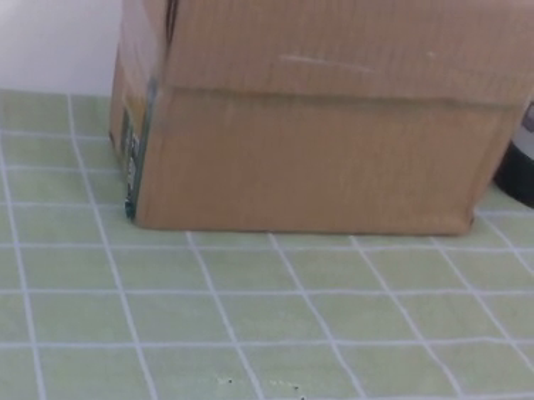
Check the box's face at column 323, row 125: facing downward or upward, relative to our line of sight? Down
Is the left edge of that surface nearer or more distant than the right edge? Nearer
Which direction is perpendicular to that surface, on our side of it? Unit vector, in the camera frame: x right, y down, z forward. x=0.21, y=0.59, z=-0.78
